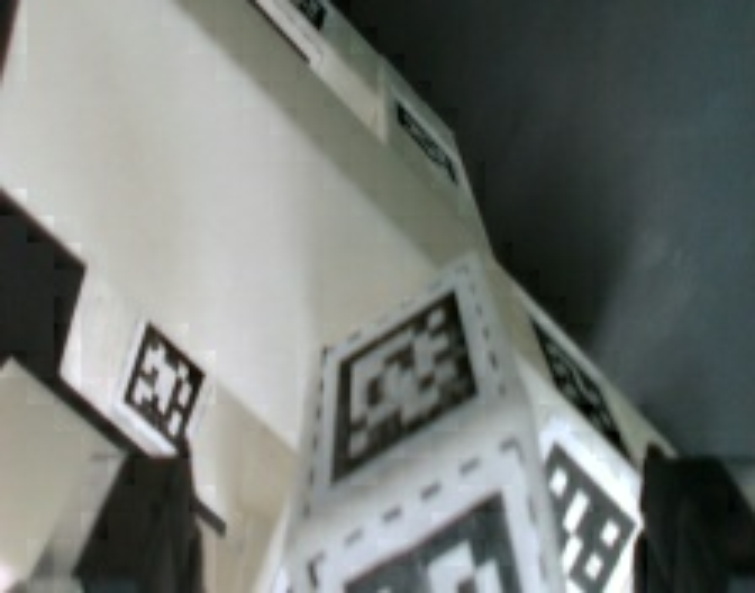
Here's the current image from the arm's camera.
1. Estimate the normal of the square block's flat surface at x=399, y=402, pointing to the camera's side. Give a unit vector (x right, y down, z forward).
[-0.37, -0.85, -0.36]
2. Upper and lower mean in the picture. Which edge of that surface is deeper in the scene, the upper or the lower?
Upper.
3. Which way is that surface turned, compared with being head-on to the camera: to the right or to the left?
Left.
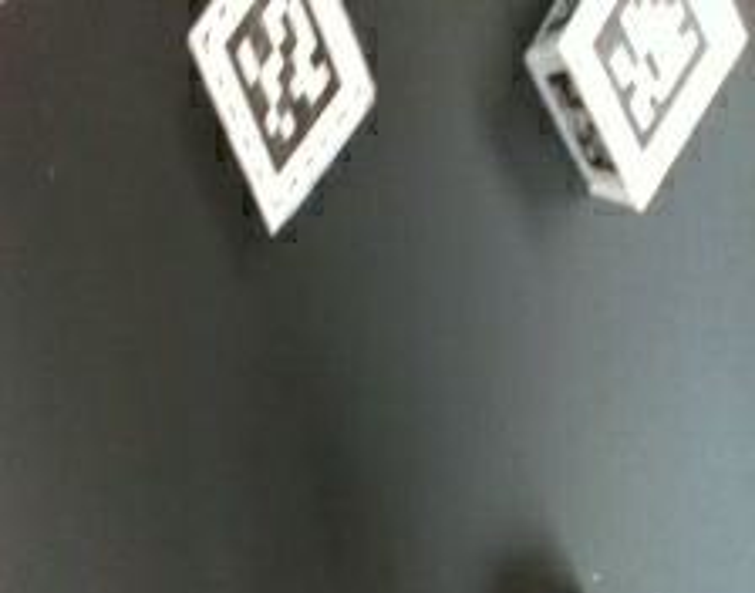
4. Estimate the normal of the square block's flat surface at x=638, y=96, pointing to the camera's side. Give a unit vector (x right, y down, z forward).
[-0.01, 0.17, -0.98]
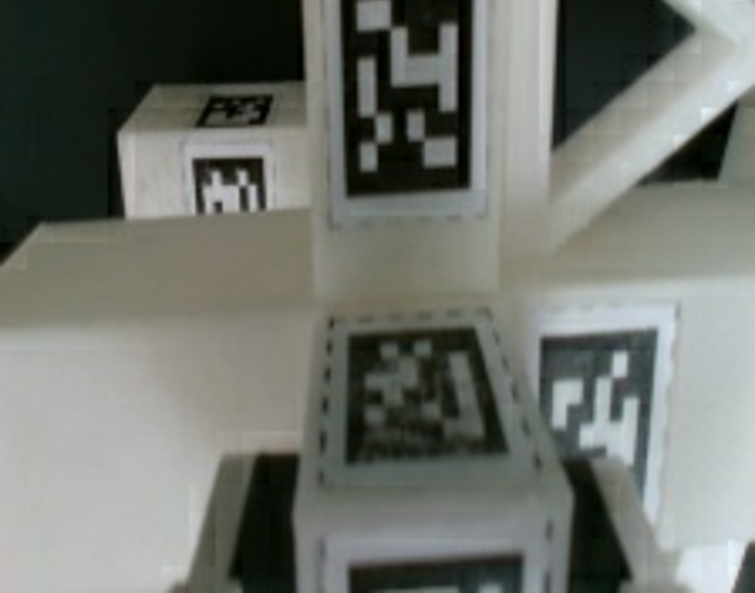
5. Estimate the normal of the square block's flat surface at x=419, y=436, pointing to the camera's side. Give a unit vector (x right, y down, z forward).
[-0.03, -0.93, -0.37]
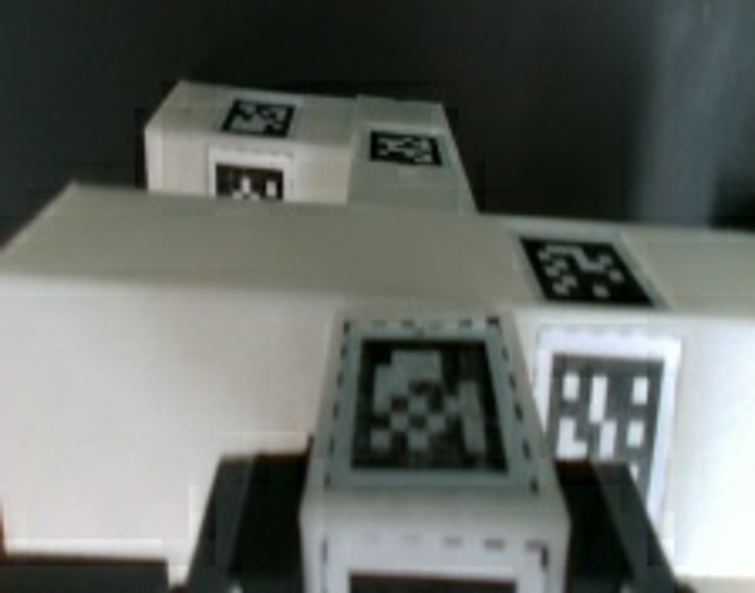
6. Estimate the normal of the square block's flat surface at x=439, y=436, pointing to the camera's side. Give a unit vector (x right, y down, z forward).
[-0.01, -0.88, -0.47]
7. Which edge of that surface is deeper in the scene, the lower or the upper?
Upper.
